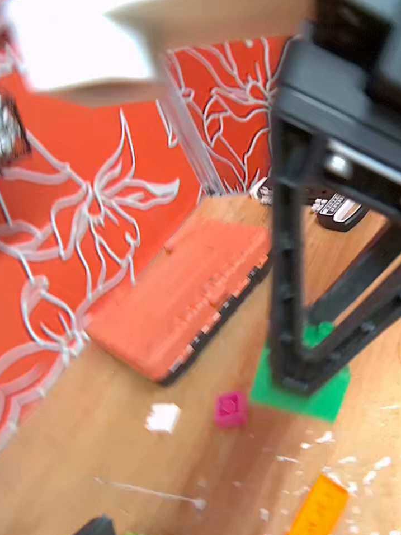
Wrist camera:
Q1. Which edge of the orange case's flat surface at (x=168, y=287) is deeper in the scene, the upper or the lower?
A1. The upper edge.

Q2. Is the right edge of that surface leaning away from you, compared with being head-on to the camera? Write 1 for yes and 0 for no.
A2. 0

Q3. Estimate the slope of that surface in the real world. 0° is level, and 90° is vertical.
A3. 0 deg.

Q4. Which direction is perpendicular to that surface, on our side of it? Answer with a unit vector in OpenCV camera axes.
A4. [-0.46, -0.74, -0.50]

